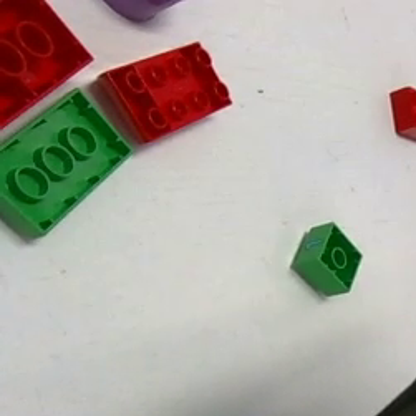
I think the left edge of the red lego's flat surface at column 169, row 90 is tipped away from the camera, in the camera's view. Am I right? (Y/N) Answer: N
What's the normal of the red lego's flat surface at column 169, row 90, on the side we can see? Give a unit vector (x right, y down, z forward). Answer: x=0.63, y=-0.23, z=-0.74
